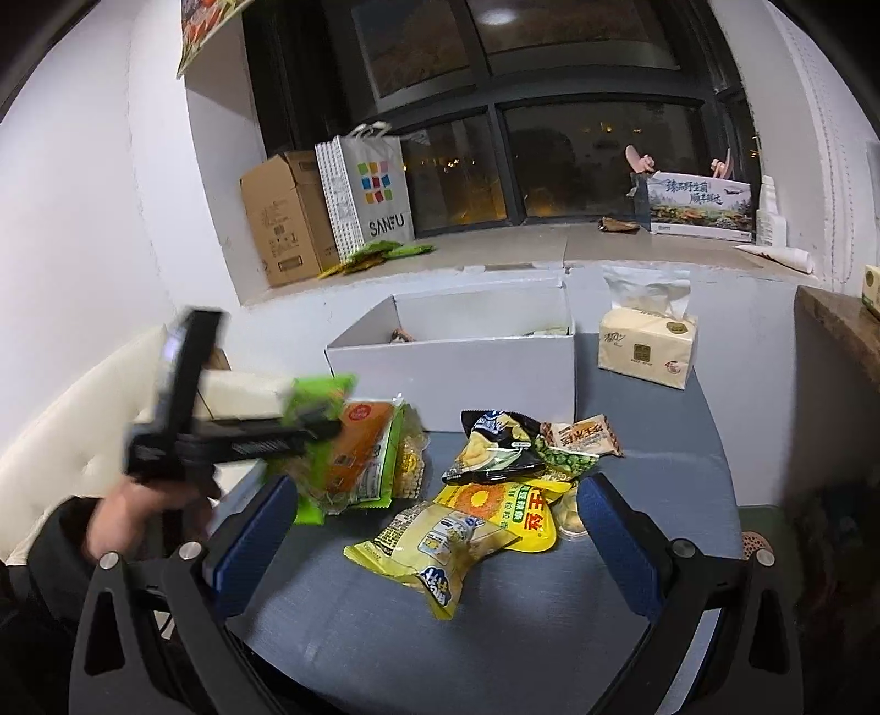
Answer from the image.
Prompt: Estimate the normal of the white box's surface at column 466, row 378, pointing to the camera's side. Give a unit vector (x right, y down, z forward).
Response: x=-0.28, y=0.48, z=-0.83

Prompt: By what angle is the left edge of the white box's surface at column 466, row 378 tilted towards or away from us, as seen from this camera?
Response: away by 15 degrees

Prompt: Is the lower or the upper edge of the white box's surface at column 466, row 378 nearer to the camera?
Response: upper

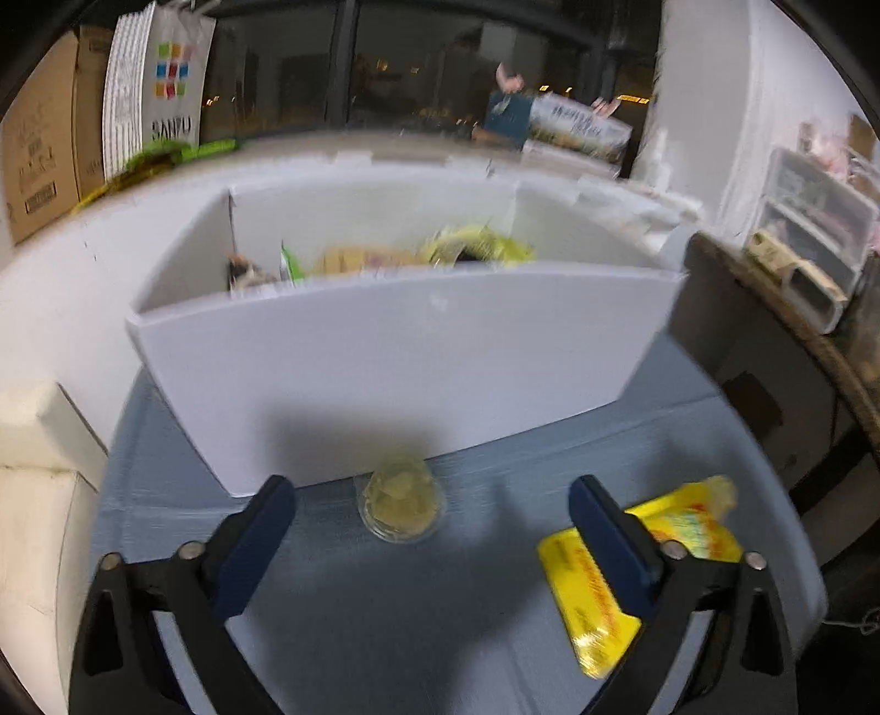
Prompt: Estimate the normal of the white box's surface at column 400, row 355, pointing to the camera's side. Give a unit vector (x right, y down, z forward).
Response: x=0.36, y=0.64, z=-0.68

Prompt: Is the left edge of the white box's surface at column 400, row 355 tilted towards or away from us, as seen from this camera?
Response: towards

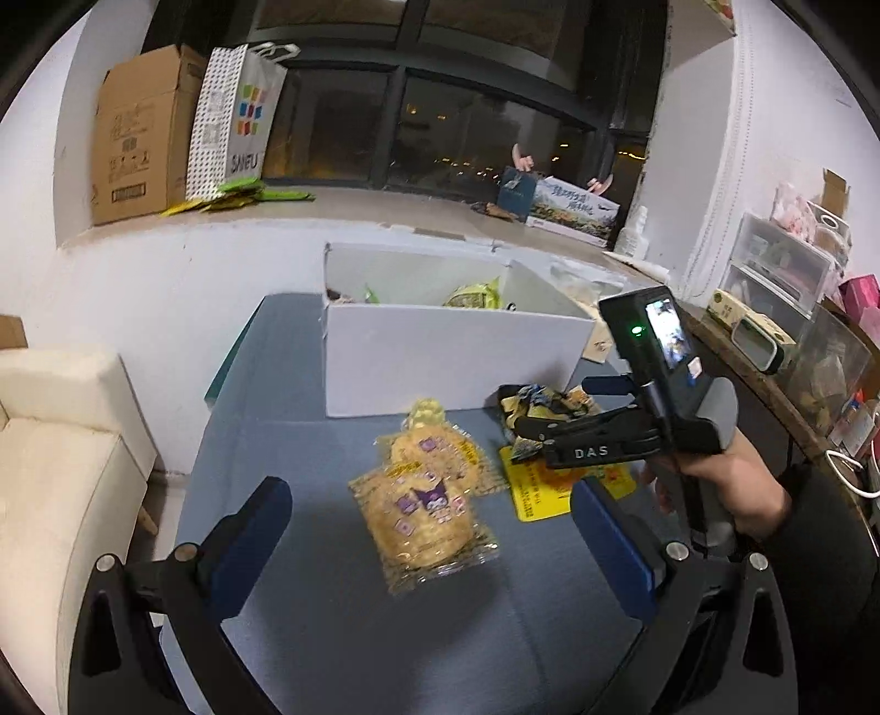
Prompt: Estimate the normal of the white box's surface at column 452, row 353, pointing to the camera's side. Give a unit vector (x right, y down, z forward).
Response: x=0.31, y=0.56, z=-0.77

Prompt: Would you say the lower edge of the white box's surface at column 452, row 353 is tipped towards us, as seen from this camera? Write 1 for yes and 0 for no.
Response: 0

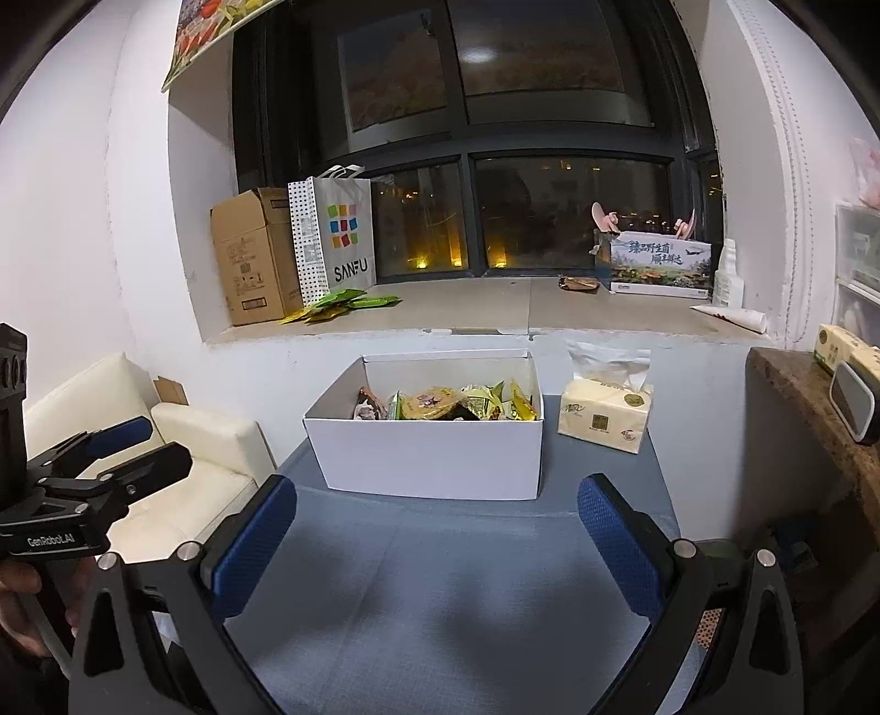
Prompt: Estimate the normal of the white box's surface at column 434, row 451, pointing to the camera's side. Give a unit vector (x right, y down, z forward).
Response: x=-0.16, y=0.39, z=-0.91

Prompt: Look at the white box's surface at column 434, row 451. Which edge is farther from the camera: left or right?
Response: left

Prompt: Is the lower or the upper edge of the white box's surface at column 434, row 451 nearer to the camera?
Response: upper

